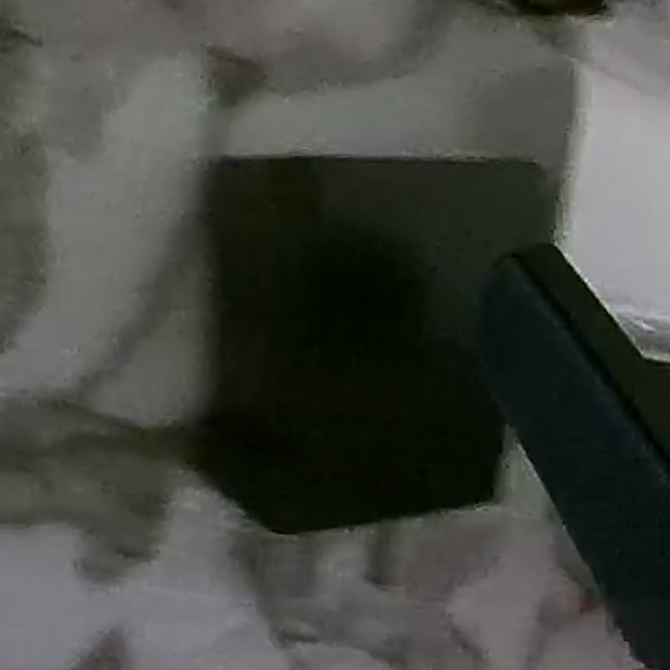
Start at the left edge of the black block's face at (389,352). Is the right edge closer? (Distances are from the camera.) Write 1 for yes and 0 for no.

0

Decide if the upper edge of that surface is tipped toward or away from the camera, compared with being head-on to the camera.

Toward the camera

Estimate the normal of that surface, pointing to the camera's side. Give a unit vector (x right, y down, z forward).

[0.46, 0.20, -0.86]

